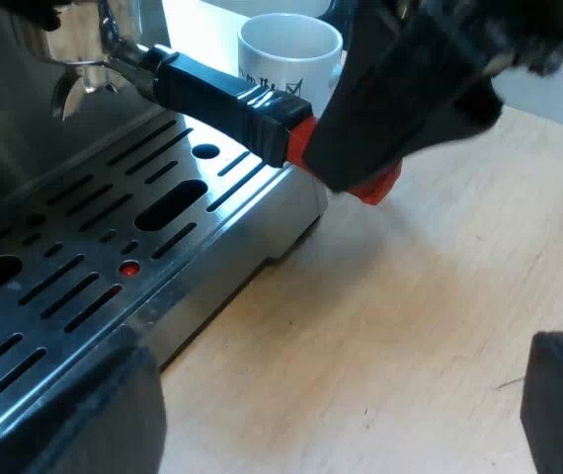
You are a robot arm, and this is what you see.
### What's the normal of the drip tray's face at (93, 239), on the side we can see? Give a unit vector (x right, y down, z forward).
(0.04, -0.74, -0.67)

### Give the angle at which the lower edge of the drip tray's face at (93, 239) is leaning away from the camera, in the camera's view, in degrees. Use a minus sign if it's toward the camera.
-48

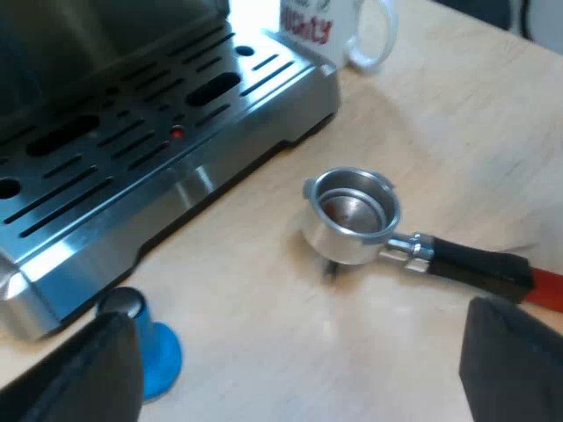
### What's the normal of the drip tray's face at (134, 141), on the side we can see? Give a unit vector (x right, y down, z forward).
(0.06, -0.66, -0.75)

